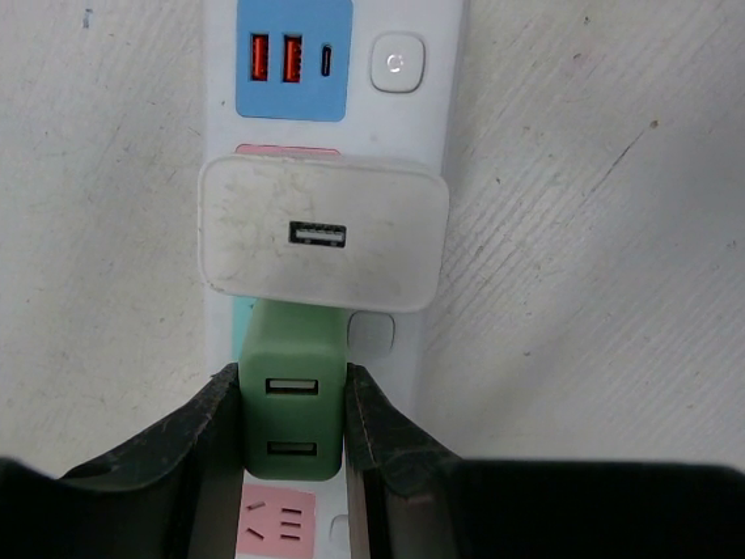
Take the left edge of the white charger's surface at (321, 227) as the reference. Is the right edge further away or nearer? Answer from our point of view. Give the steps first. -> Normal (right, down, forward): (-0.09, 0.26, -0.96)
Result: Nearer.
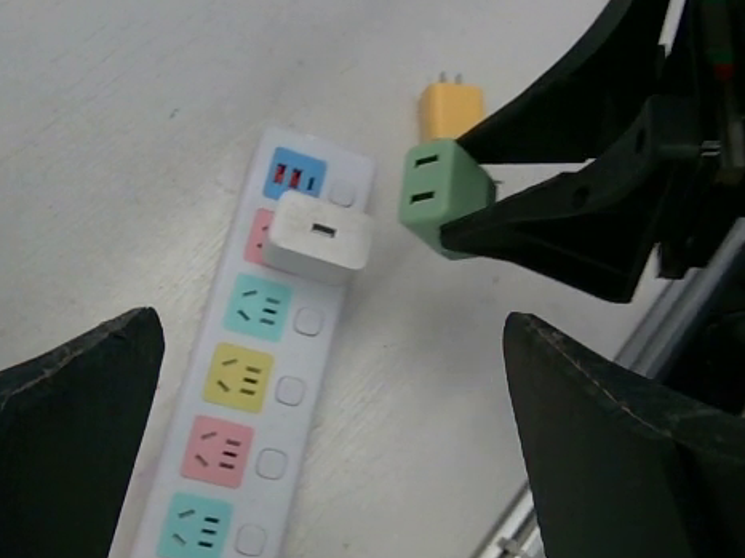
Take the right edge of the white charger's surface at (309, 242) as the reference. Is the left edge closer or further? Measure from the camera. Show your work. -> Normal (right, down, forward): (0.27, -0.17, -0.95)
Result: Closer.
